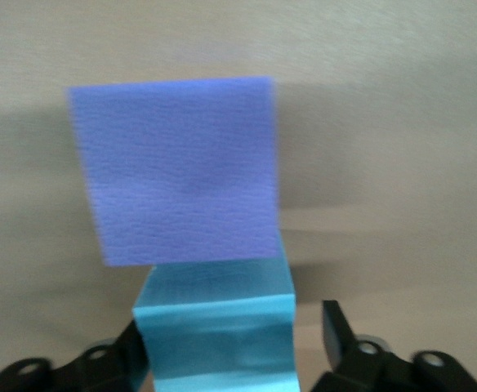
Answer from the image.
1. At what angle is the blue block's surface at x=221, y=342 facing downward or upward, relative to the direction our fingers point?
down by 10°
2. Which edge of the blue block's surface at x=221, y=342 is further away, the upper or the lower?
lower
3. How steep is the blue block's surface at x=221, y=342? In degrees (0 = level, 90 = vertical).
2°
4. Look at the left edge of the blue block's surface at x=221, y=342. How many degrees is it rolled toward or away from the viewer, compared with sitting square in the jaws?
toward by 2°
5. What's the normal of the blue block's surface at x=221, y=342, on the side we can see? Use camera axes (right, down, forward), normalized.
(-0.03, 0.29, -0.96)
